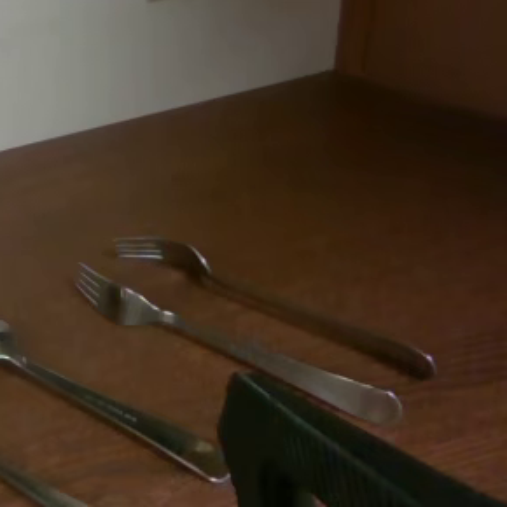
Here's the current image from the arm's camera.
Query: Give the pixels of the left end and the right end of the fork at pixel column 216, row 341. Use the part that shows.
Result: column 74, row 282 and column 401, row 416
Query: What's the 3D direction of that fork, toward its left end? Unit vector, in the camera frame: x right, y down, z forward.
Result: [-0.92, -0.27, 0.28]
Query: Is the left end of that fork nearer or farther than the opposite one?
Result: Farther
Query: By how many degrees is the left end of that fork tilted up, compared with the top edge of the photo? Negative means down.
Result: 22
